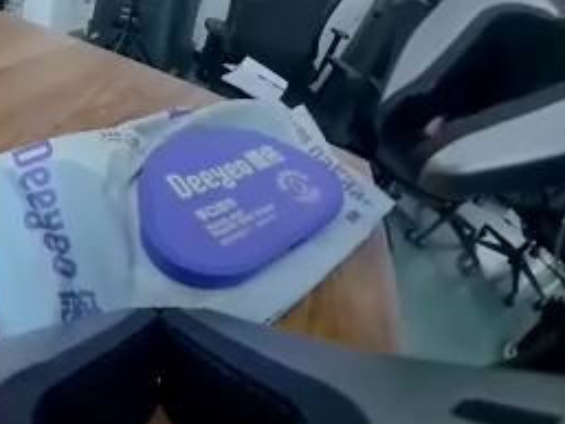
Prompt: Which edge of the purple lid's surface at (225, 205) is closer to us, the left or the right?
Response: The left edge

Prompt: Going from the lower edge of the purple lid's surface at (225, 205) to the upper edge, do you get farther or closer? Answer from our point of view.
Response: Farther

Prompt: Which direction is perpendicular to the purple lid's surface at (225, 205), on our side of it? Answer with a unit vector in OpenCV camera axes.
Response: [0.46, -0.57, -0.68]

